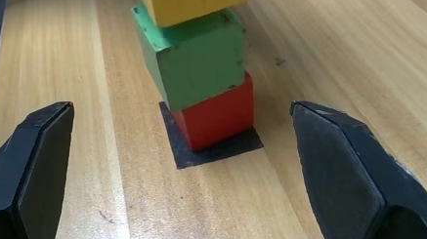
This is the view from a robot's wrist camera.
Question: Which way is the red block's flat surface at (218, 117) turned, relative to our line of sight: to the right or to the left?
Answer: Right.

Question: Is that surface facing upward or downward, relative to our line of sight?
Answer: Down.

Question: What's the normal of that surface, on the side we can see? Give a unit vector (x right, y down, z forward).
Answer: (0.44, 0.64, -0.63)

